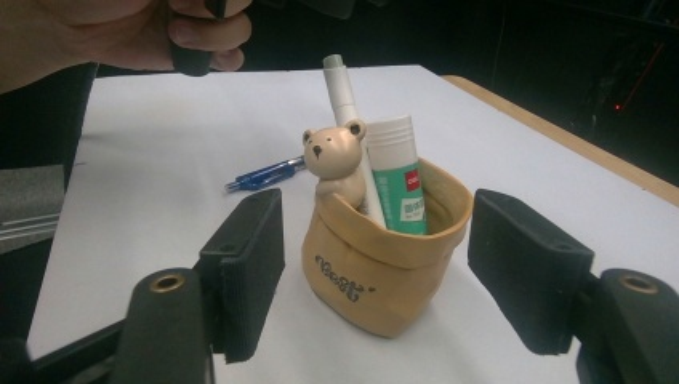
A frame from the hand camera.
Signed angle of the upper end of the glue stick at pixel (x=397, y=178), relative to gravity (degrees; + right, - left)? -26
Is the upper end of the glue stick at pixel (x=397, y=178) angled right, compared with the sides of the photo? No.
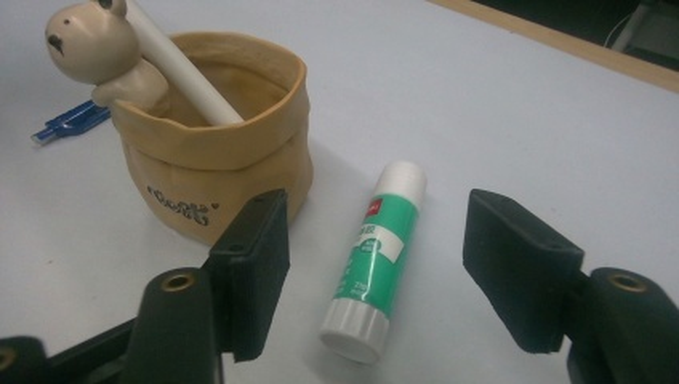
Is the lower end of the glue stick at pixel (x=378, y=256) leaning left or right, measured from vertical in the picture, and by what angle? 17° left.
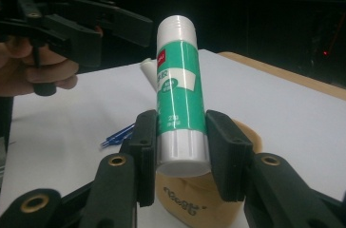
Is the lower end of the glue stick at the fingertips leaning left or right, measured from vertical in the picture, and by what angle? 2° right.
